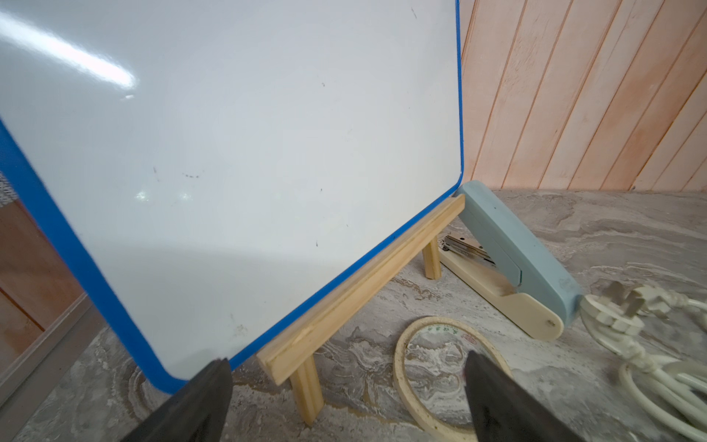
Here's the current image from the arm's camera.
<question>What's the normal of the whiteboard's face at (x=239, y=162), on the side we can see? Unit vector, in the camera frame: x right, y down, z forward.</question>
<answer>x=0.69, y=0.11, z=-0.71</answer>
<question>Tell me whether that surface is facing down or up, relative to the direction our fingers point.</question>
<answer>Up.</answer>
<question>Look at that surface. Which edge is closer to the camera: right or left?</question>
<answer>Left.</answer>
